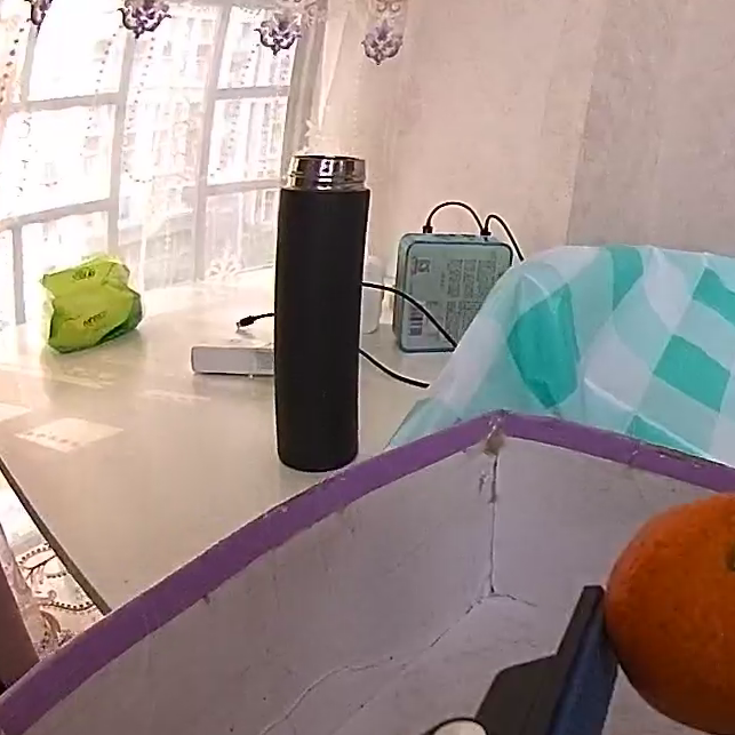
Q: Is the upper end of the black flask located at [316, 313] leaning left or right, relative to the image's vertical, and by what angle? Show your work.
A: Ends: upper [329, 155]; lower [317, 471]
Result: 2° right.
